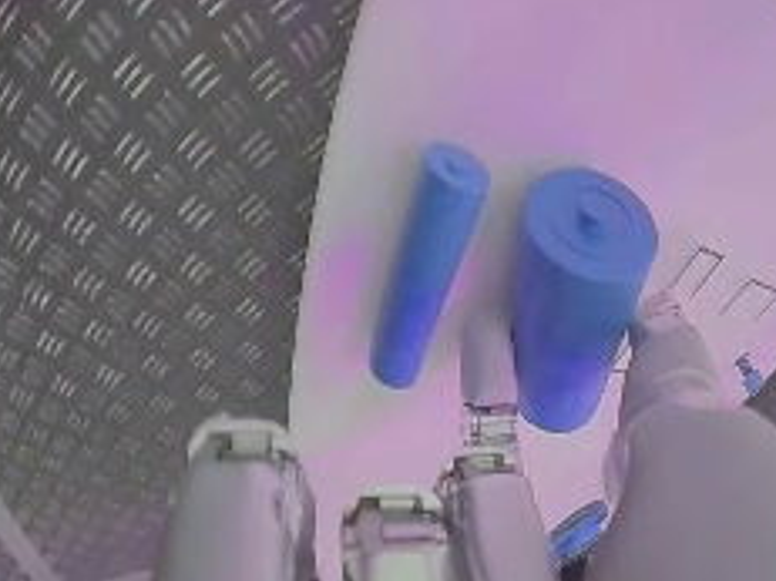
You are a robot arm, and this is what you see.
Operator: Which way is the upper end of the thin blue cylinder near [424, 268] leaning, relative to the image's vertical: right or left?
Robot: right
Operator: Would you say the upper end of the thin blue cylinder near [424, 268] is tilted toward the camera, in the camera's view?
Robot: yep
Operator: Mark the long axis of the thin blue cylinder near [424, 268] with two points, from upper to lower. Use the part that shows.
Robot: [465, 150] and [389, 387]
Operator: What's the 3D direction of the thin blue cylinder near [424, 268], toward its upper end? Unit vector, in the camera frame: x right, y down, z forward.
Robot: x=0.24, y=-0.75, z=-0.62
